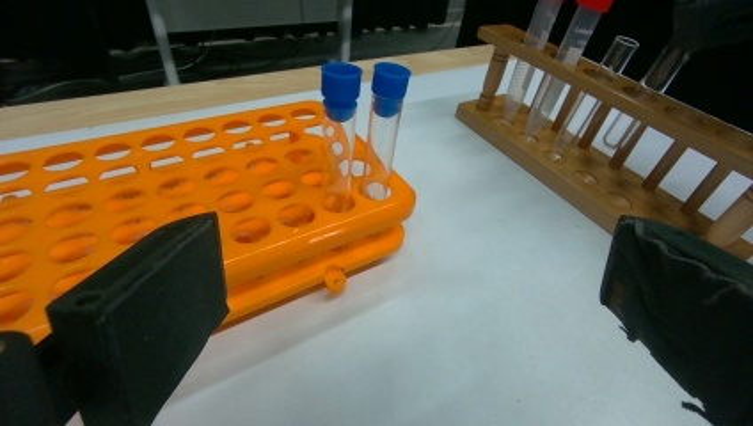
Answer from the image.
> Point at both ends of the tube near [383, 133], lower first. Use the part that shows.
[374, 199] and [392, 63]
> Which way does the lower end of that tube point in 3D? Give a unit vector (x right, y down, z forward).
x=-0.10, y=0.74, z=0.67
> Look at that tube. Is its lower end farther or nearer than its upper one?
farther
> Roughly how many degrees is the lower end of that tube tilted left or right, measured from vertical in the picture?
7° left
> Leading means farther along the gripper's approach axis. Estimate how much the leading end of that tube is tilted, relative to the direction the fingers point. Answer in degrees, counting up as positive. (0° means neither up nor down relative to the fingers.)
-65
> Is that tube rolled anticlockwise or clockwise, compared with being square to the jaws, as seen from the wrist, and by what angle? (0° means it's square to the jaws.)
6° clockwise
